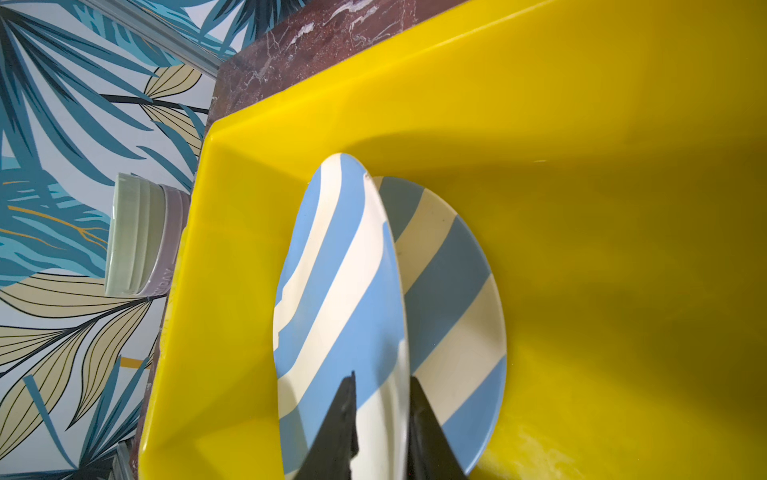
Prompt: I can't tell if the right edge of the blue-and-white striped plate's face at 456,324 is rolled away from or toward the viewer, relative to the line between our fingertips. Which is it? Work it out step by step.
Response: Normal (right, down, forward): (-0.65, -0.13, -0.75)
Line between the fingertips: (1.00, 0.00, 0.04)
Result: Toward the viewer.

